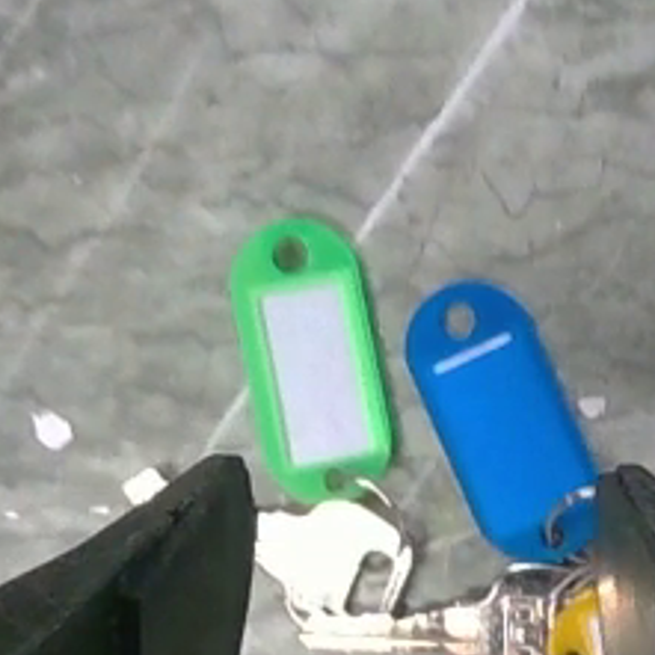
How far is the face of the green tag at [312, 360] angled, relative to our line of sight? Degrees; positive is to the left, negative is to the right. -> 13
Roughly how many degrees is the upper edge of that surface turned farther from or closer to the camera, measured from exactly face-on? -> 1° farther from the camera
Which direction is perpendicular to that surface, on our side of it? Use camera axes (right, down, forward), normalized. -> x=-0.21, y=-0.05, z=-0.98
